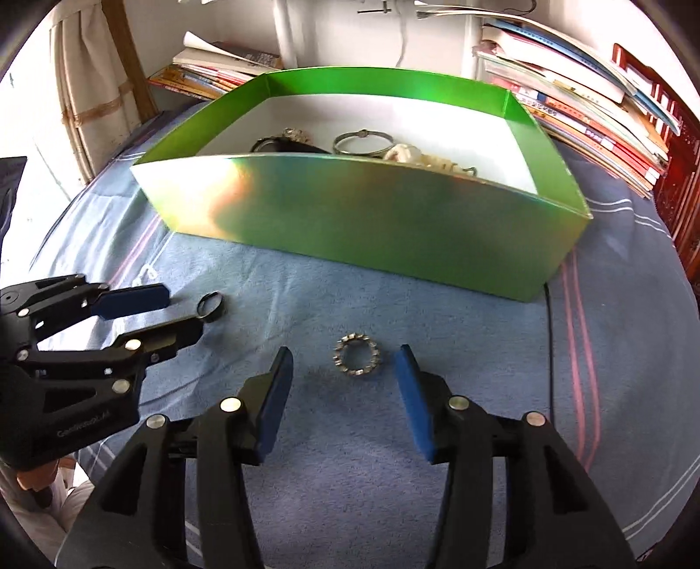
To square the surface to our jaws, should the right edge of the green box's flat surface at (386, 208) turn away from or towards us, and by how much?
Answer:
turn it away from us by 17°
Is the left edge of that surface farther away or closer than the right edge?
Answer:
farther away
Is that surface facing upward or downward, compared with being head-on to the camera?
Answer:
downward
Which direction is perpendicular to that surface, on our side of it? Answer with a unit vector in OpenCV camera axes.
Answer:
[-0.28, 0.82, -0.50]
